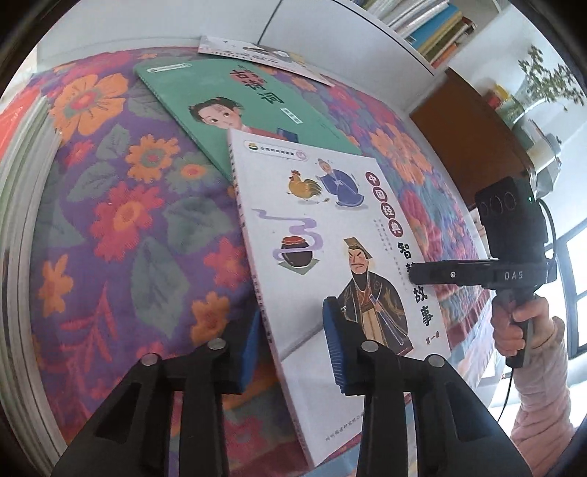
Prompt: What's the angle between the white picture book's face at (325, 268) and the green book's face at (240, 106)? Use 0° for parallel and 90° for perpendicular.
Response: 1°

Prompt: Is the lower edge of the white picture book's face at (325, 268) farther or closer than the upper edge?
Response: Closer

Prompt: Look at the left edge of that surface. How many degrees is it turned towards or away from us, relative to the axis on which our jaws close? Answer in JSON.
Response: {"direction": "towards", "degrees": 25}

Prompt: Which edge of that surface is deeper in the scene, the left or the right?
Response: The right edge

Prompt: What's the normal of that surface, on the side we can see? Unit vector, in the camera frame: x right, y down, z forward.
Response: [0.45, -0.44, -0.78]

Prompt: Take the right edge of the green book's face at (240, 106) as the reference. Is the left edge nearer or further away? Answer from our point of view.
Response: Nearer

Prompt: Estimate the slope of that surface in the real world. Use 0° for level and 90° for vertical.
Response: 1°

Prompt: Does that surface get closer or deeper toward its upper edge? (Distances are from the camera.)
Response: Deeper

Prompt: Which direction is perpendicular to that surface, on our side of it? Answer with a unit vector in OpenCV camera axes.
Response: [0.46, -0.42, -0.78]

